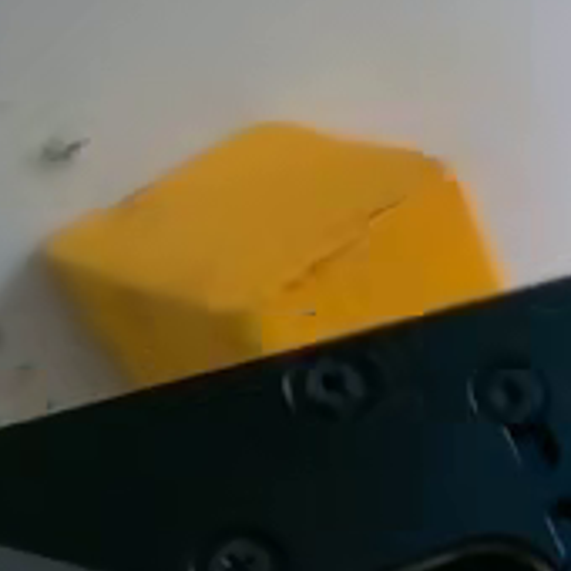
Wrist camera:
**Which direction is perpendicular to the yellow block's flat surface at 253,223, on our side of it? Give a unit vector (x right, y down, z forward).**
[-0.37, -0.79, -0.48]

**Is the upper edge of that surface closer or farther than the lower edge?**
Farther.

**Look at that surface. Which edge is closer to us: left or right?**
Right.

